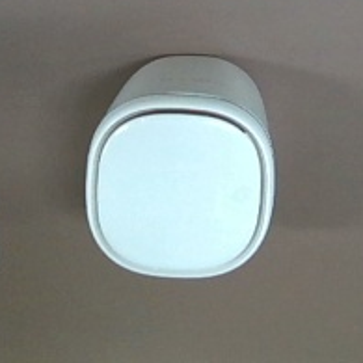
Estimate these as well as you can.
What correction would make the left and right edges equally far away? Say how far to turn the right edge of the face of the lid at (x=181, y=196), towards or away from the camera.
turn it 5 degrees away from the camera
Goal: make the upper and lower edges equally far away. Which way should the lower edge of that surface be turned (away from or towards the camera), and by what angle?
turn it 26 degrees towards the camera
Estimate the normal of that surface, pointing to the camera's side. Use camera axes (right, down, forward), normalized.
(-0.07, 0.42, -0.91)
